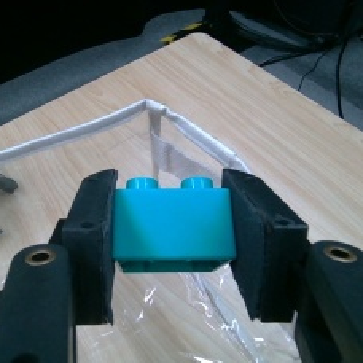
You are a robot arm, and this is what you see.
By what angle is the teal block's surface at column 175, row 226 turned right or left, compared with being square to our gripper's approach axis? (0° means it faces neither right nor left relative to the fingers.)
2 degrees right
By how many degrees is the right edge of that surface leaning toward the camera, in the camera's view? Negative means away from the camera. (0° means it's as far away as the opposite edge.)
-8
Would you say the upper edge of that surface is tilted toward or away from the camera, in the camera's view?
Away
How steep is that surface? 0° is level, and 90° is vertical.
16 degrees
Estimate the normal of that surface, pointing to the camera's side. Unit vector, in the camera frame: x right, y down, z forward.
x=0.15, y=-0.35, z=-0.93
